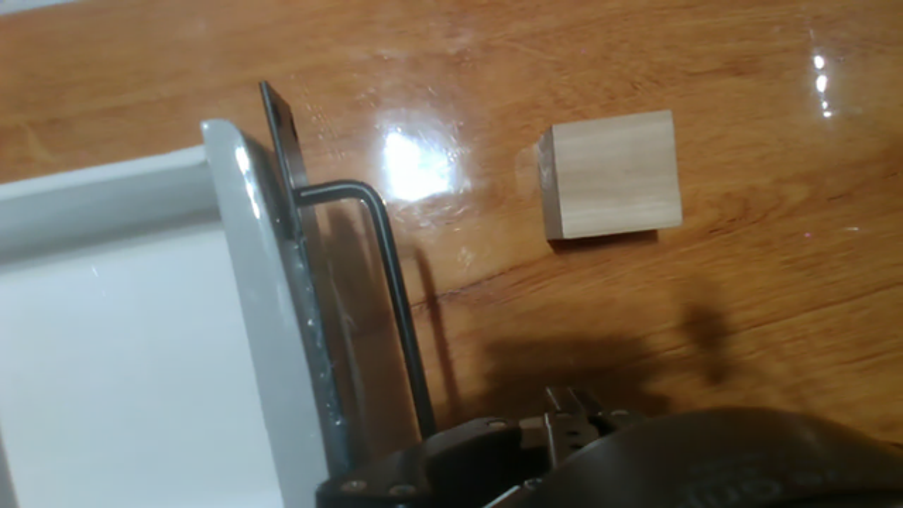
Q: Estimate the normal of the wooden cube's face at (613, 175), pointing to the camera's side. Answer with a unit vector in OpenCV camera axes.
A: [0.01, 0.02, -1.00]
